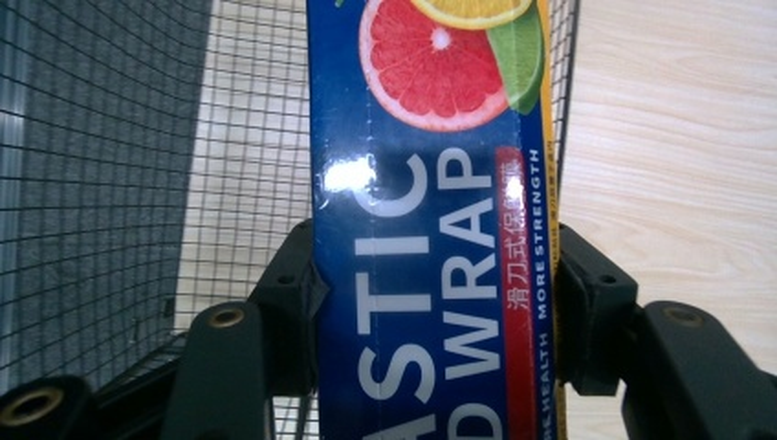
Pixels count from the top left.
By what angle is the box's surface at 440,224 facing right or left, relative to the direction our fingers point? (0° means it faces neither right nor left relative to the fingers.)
3 degrees left

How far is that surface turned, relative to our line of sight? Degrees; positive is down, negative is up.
-3

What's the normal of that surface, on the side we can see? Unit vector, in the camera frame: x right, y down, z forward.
[-0.06, -0.06, -1.00]

